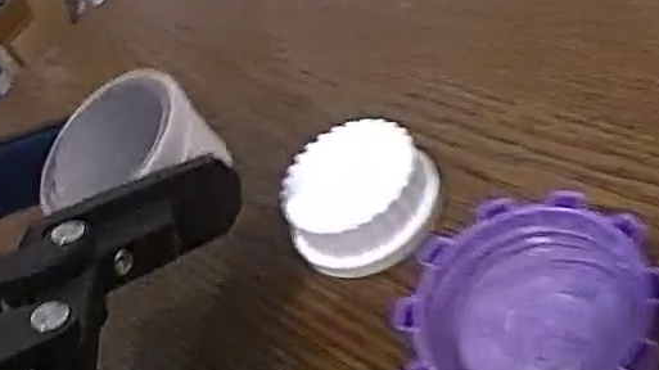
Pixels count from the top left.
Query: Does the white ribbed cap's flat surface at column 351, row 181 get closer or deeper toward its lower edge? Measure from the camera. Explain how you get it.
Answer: Normal (right, down, forward): x=-0.40, y=-0.63, z=-0.67
Result: Closer
